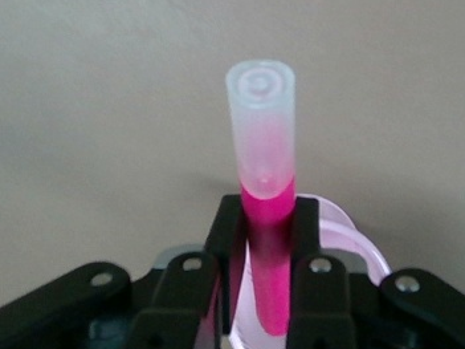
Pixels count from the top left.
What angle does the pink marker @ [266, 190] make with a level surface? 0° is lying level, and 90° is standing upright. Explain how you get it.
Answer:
Ends: upper [256, 60]; lower [278, 335]
Axis, lower to upper (right, down, forward): [-0.10, -0.63, -0.77]
Up: [-0.08, 0.12, -0.99]
Result: 44 degrees
